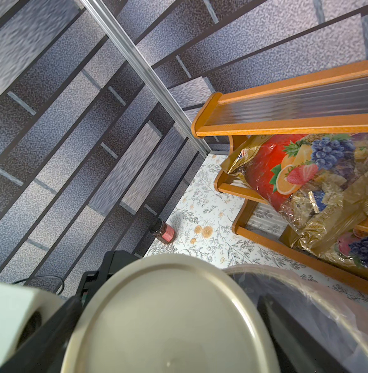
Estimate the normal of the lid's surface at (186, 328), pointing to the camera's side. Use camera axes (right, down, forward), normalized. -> x=-0.02, y=-0.54, z=-0.84
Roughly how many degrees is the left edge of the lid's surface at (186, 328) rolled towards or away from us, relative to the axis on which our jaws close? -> 5° away
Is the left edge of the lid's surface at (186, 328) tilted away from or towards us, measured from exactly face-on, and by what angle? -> 1° away
